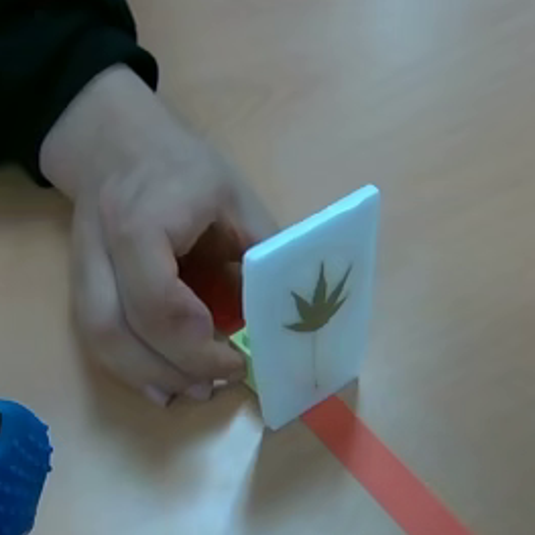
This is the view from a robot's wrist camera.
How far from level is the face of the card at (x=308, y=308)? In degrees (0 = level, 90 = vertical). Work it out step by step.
Normal (right, down, forward): [0.58, 0.49, -0.65]
Up: [0.04, -0.72, -0.69]
Result: 83°
